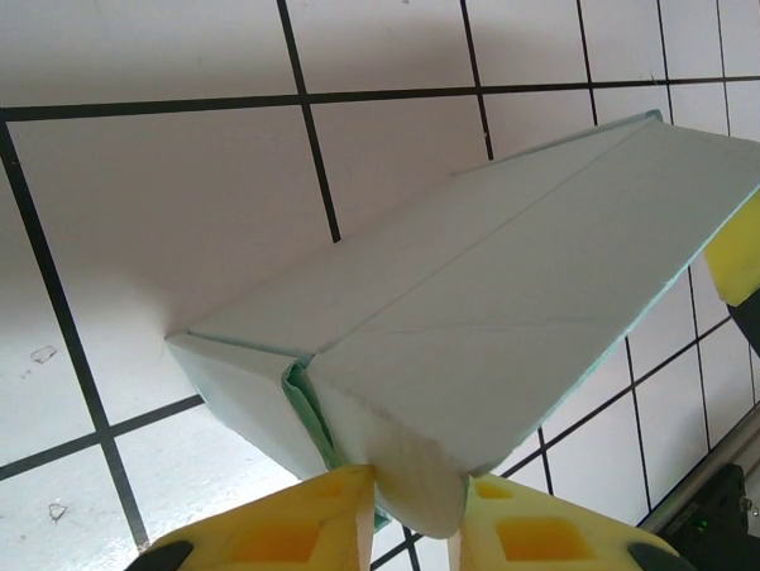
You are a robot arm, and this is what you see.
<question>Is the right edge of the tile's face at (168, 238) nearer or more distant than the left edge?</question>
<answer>more distant</answer>
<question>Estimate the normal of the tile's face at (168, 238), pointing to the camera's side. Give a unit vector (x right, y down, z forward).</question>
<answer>x=0.55, y=-0.02, z=-0.84</answer>
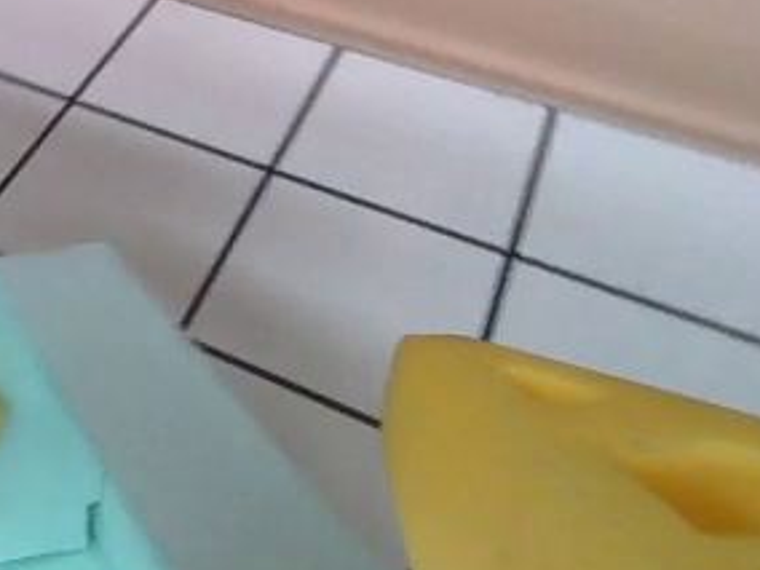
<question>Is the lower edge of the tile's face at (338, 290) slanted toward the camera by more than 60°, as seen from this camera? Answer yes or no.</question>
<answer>no</answer>
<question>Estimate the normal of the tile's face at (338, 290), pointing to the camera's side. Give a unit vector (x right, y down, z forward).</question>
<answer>x=0.17, y=-0.64, z=-0.75</answer>
